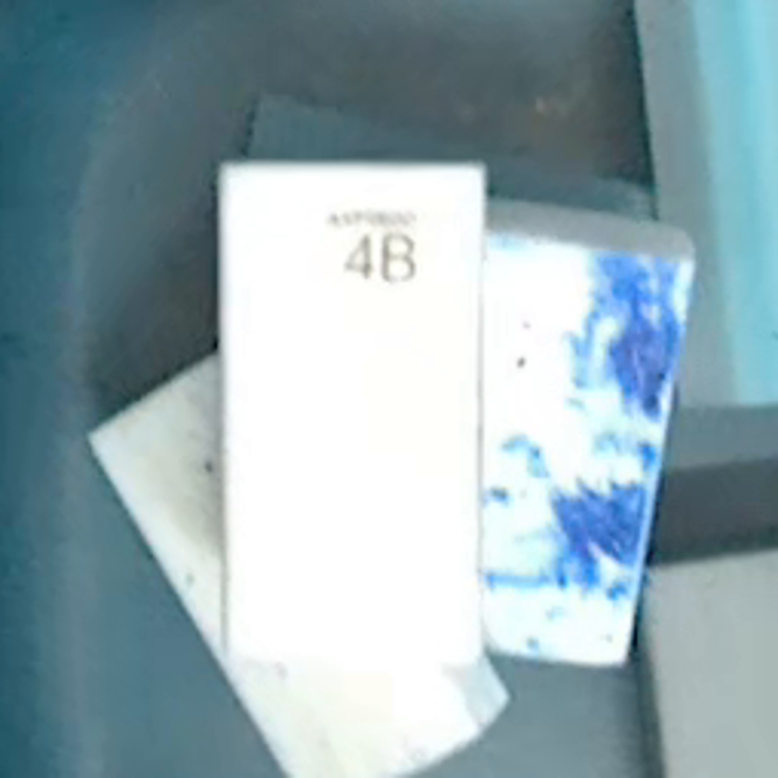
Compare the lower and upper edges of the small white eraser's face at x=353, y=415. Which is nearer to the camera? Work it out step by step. Normal (right, down, forward): [-0.09, 0.17, -0.98]
Result: the upper edge
